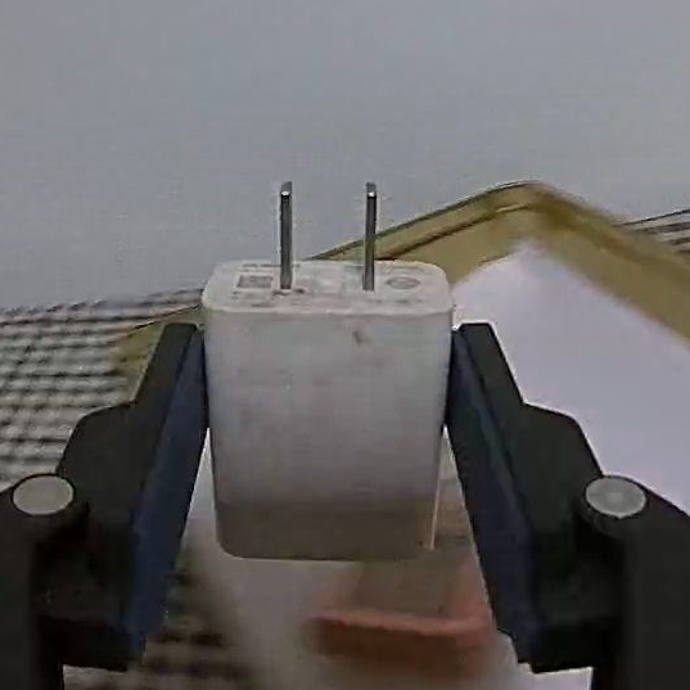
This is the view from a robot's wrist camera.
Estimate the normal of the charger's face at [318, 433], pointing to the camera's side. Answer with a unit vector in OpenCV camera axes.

[0.00, 0.41, -0.91]

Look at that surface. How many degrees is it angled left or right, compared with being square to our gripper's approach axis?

Left by 2°.

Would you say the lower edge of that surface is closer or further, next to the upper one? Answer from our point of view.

Further.

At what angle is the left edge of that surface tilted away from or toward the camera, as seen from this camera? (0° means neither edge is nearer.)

Away by 2°.

